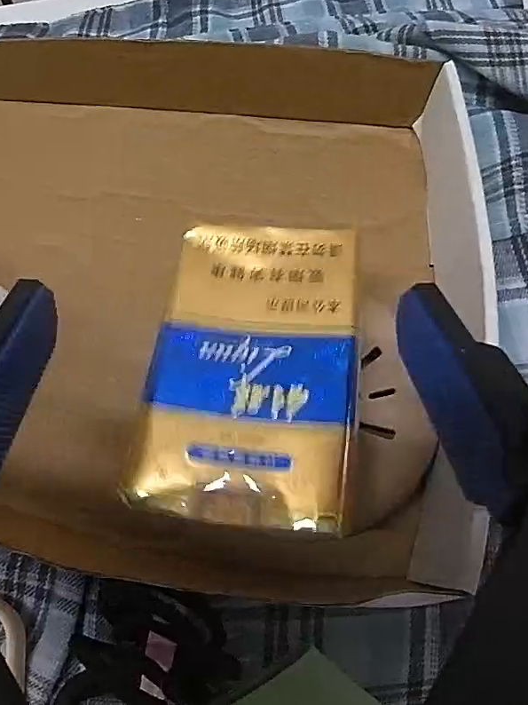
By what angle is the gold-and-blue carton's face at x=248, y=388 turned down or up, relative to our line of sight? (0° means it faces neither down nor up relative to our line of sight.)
Up by 16 deg.
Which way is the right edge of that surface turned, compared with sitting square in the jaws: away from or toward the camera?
Toward.
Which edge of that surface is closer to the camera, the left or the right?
Right.
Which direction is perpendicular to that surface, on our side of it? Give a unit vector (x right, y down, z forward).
(-0.13, -0.33, -0.93)
